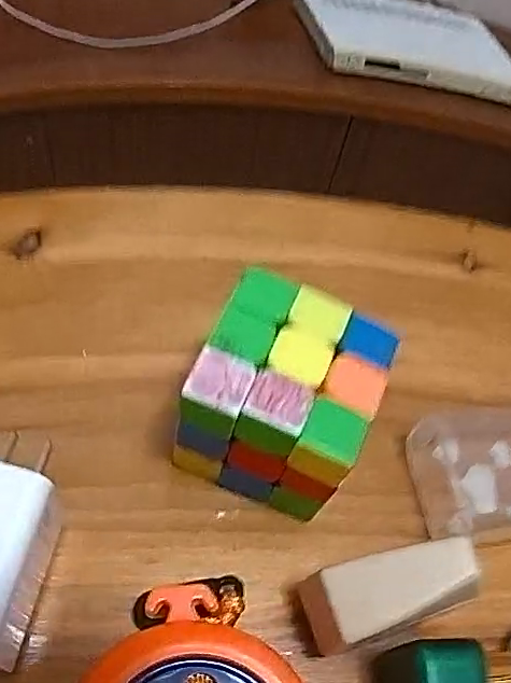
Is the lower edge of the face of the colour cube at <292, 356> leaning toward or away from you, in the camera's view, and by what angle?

32° toward me

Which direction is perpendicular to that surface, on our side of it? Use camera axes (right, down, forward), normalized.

x=0.20, y=-0.53, z=-0.82

